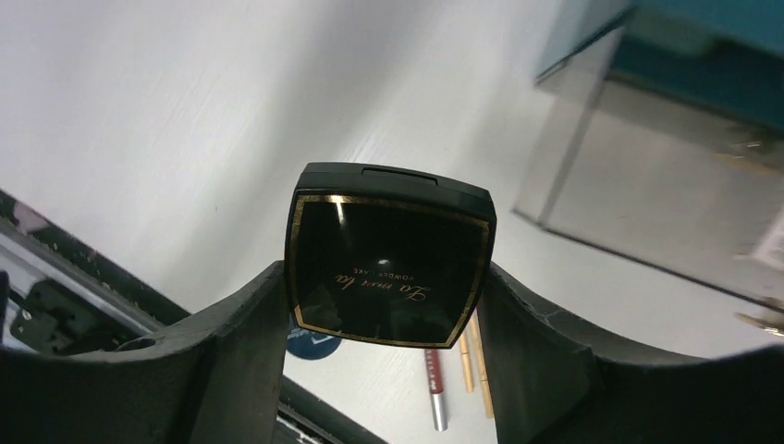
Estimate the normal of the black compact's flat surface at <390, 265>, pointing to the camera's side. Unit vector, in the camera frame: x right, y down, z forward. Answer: [-0.02, 0.49, -0.87]
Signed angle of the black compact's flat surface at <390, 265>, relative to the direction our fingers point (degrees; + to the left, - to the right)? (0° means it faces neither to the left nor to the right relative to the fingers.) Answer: 2
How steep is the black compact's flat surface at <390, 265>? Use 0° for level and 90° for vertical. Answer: 21 degrees
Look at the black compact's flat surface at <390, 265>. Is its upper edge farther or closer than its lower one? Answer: closer
